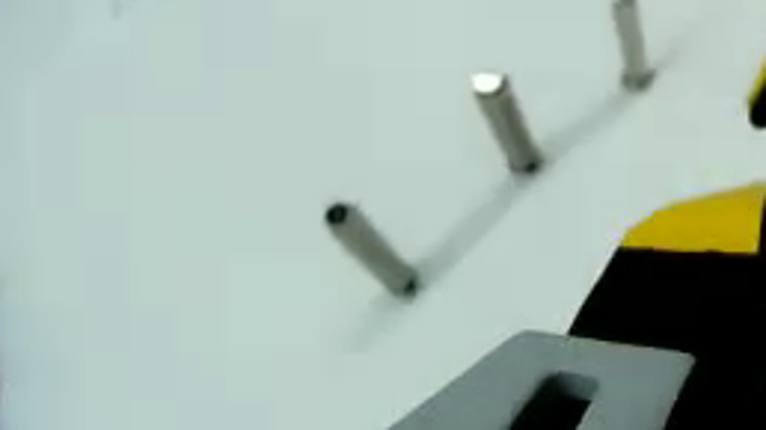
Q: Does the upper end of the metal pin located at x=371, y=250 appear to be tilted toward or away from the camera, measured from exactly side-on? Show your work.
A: Ends: upper x=331, y=206; lower x=413, y=292
Axis, lower to upper (right, down, forward): (-0.42, -0.50, -0.76)
Result: Toward.
